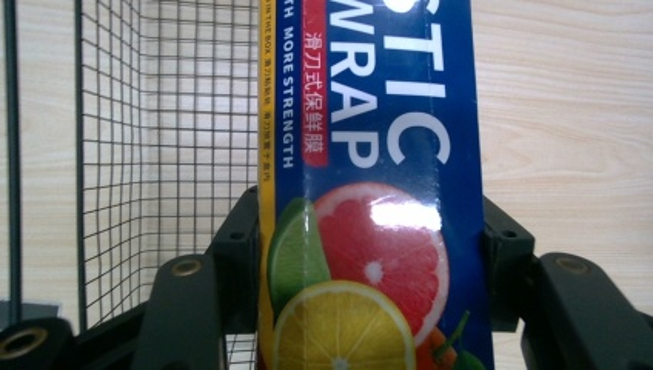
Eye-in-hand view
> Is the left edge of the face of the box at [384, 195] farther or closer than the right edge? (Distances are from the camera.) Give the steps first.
Normal (right, down, forward): (0.11, -0.12, -0.99)
Result: closer
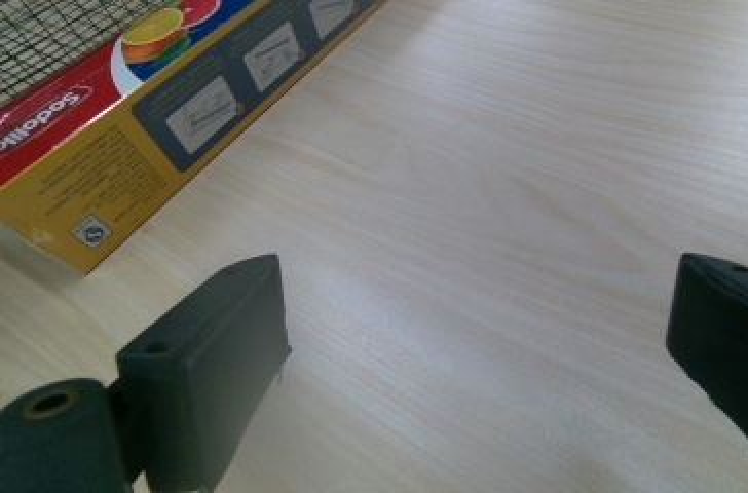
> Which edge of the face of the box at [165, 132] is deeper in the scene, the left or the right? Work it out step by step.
Normal (right, down, forward): (0.80, 0.33, -0.51)
Result: right
